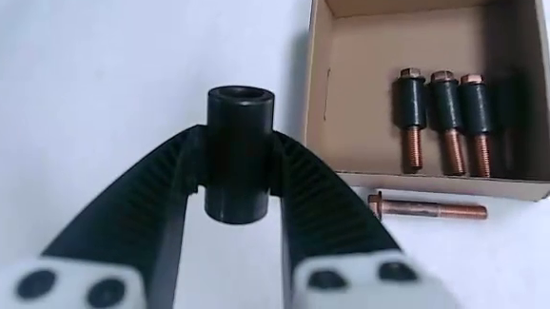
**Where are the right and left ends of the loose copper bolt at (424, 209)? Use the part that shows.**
(487, 214) and (367, 205)

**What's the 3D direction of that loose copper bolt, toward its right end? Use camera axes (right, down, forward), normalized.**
x=0.94, y=0.02, z=-0.35

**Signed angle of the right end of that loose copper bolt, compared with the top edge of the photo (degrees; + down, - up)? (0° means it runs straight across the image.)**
4

